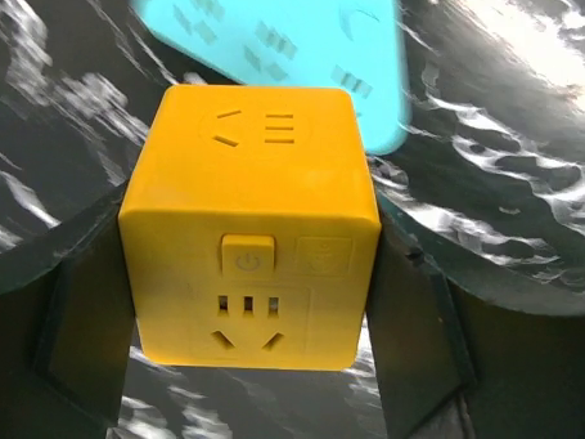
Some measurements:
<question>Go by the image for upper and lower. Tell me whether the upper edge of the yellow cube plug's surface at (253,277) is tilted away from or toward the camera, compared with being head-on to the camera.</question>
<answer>Toward the camera</answer>
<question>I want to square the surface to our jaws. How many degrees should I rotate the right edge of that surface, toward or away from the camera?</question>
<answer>Turn it away from the camera by 2 deg</answer>
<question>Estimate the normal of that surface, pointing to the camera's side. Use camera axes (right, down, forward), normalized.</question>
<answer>(0.01, 0.63, -0.78)</answer>
